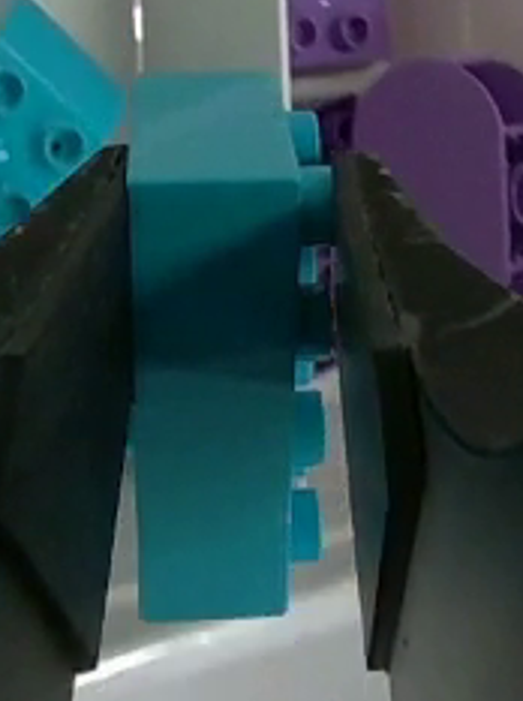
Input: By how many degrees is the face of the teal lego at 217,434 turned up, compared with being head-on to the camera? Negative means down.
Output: -36
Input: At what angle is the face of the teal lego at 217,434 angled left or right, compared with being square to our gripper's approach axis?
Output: Right by 9°.
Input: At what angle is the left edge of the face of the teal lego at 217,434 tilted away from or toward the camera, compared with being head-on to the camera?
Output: Toward by 5°.
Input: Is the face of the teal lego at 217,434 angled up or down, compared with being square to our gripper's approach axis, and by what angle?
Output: Up by 33°.
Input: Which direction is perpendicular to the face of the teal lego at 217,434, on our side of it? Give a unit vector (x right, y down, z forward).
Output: x=0.10, y=0.53, z=-0.84
